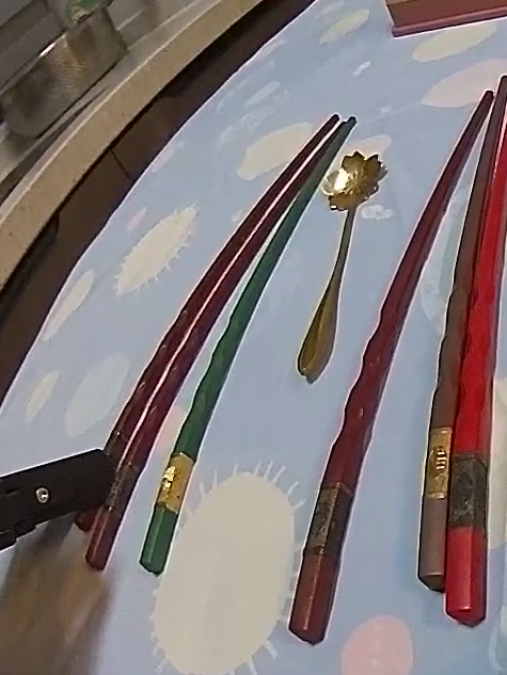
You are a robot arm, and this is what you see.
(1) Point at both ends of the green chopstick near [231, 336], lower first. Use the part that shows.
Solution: [149, 572] and [354, 118]
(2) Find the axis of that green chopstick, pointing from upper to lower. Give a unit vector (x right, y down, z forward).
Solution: (-0.34, 0.75, -0.57)
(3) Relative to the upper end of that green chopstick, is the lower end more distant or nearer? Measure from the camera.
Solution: nearer
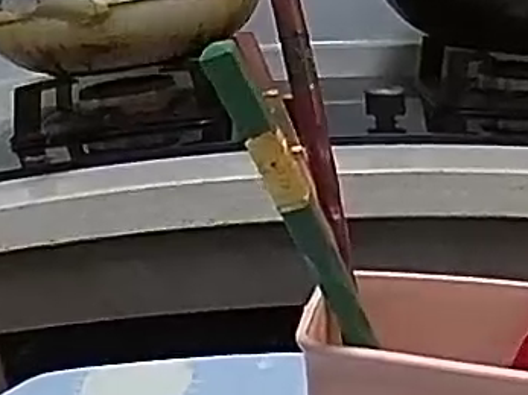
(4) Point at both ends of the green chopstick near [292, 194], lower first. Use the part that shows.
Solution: [366, 350] and [212, 43]
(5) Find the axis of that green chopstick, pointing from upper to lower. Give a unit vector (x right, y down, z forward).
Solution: (0.39, 0.80, 0.45)
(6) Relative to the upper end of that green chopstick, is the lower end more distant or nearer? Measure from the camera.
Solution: more distant
